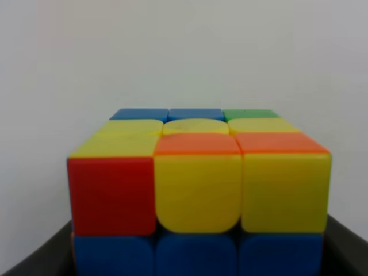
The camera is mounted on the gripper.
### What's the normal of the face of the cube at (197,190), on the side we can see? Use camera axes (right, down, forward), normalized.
x=-0.02, y=0.22, z=-0.97

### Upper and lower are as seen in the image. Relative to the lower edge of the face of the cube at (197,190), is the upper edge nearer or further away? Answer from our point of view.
nearer

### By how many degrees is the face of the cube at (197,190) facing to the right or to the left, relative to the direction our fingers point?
1° to the left

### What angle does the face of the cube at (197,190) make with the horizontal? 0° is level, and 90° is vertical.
10°

